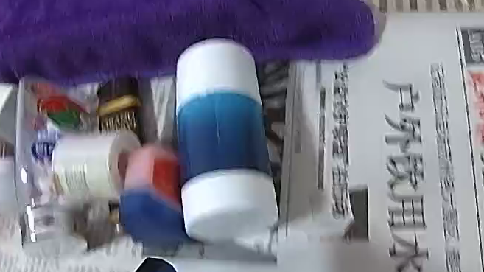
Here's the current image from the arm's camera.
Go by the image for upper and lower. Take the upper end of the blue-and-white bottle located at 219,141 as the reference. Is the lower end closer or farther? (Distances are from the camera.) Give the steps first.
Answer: Ends: lower 236,243; upper 207,39
Axis, upper to lower (right, down, forward): (0.15, 0.88, -0.46)
Result: Closer
